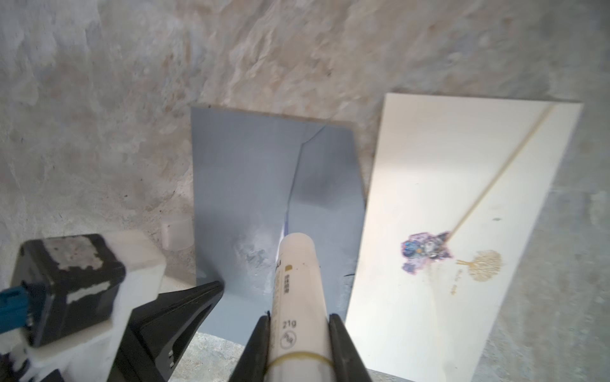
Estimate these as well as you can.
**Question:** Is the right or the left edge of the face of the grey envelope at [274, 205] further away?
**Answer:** left

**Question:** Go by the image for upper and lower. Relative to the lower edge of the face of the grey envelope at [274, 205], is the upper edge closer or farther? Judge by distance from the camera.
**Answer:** closer

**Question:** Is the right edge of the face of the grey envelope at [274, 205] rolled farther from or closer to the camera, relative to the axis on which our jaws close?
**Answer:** closer

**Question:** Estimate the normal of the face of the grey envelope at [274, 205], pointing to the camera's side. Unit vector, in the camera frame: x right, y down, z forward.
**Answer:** (-0.17, 0.21, -0.96)

